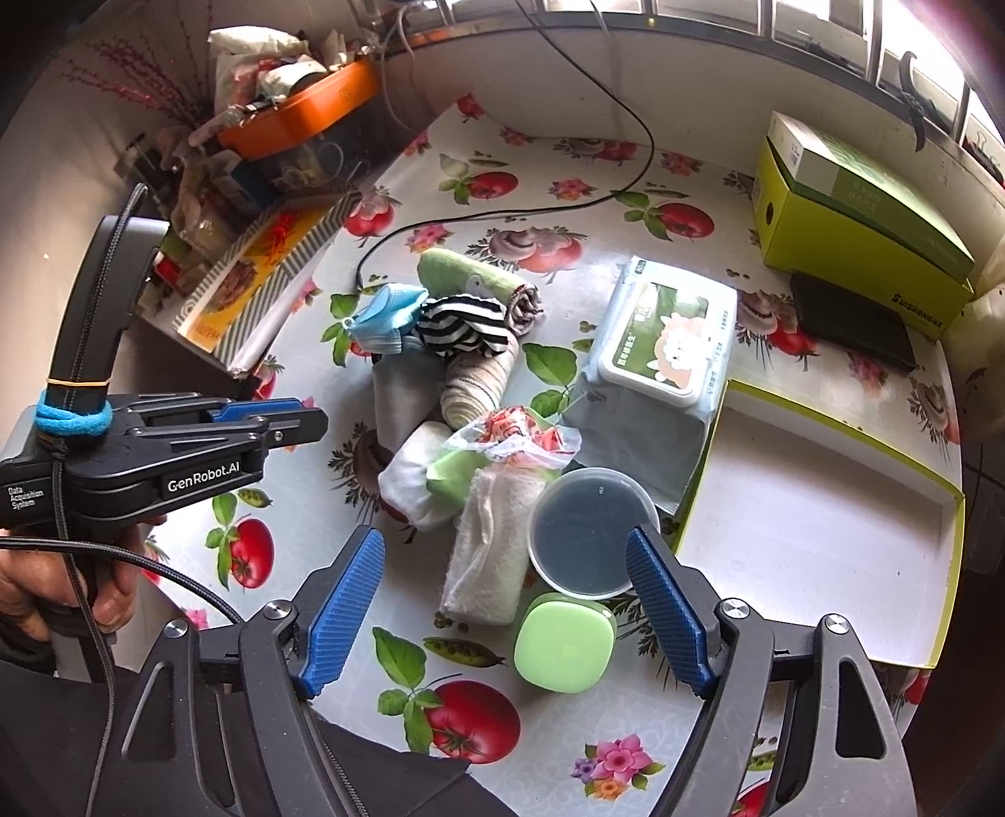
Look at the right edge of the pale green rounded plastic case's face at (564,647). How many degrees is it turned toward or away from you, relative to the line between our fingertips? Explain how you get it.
Normal (right, down, forward): x=-0.19, y=-0.45, z=-0.87
Line between the fingertips: x=1.00, y=0.00, z=0.00
Result: toward by 11°
